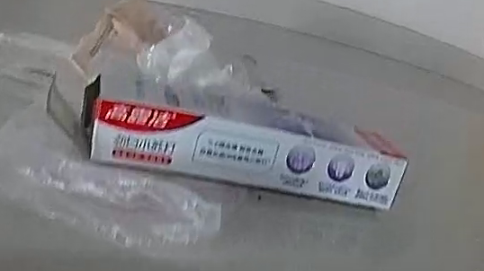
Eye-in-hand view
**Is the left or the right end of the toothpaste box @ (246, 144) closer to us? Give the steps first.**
Ends: right (402, 184); left (88, 112)
Axis, left to right (right, down, forward): [0.92, 0.21, 0.32]
Result: The left end.

